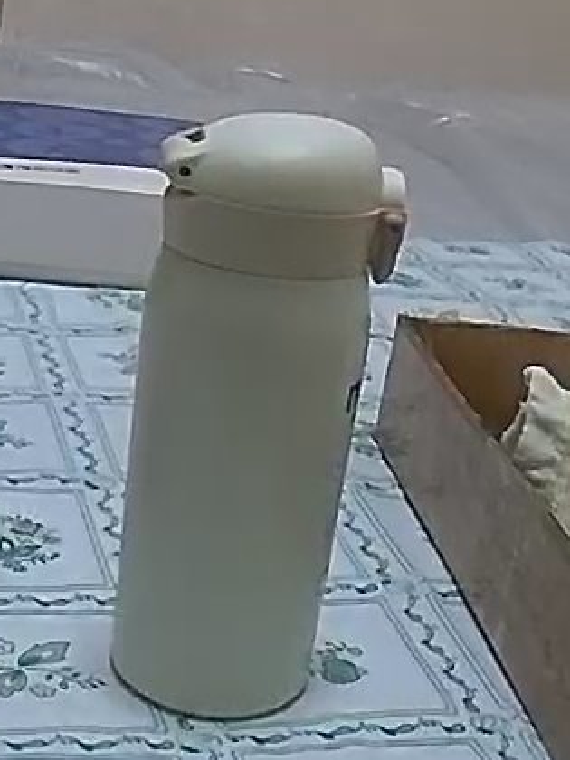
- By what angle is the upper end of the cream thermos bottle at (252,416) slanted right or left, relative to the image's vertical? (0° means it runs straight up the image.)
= Right by 10 deg.
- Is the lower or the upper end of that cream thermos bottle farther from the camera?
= Lower.
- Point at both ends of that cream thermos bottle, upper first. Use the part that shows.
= (308,113) and (196,721)
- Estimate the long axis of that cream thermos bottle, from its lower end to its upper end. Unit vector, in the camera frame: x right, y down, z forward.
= [0.18, -0.94, -0.30]
